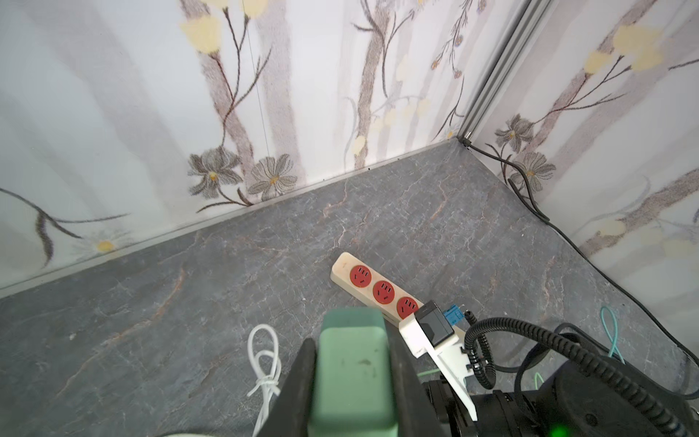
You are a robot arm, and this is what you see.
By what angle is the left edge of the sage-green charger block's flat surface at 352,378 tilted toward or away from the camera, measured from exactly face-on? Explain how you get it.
Normal (right, down, forward): x=-0.06, y=-0.87, z=-0.48
Result: Away from the camera by 4 degrees
